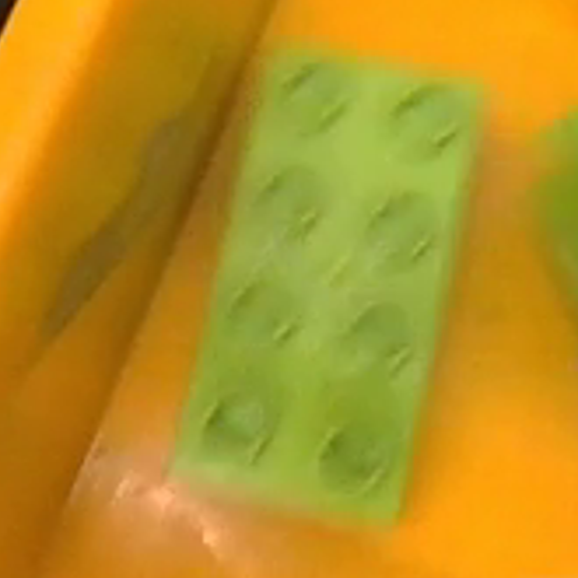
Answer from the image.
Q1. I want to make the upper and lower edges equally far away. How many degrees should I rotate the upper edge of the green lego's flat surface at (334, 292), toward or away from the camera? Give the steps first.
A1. Normal (right, down, forward): (-0.05, -0.09, -1.00)
Result: turn it toward the camera by 5 deg

